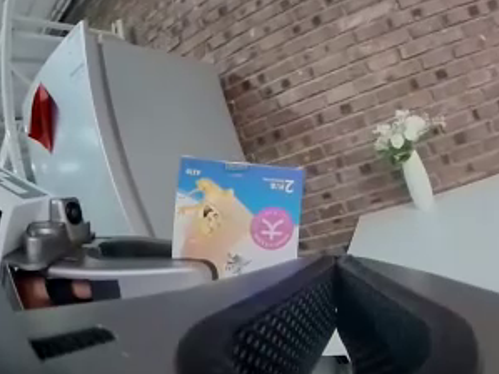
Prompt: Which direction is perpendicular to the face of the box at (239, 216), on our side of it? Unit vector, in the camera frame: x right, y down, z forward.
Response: x=-0.03, y=0.11, z=-0.99

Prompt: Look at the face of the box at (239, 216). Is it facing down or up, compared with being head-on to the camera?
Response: down

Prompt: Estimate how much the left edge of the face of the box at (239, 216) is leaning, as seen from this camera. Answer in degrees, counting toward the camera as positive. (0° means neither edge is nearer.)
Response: -4

